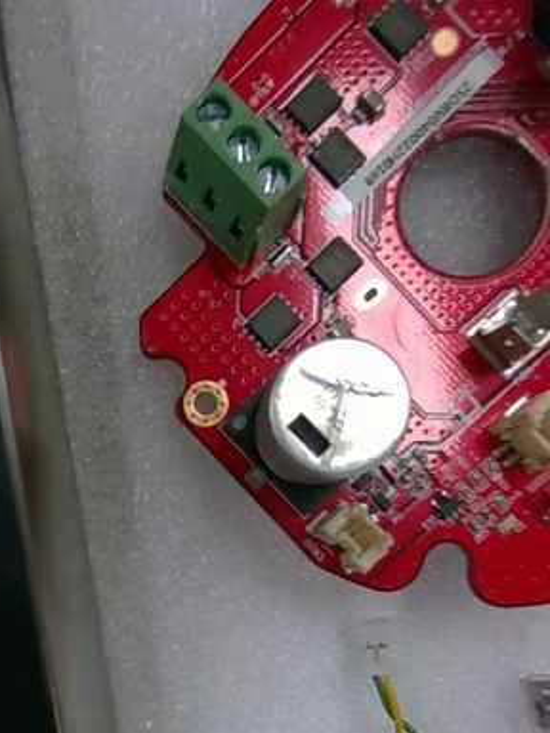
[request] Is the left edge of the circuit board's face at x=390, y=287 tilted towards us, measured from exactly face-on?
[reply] Yep.
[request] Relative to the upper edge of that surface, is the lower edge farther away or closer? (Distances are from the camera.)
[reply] Closer.
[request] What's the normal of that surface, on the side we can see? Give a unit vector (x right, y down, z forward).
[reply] (0.14, -0.21, -0.97)
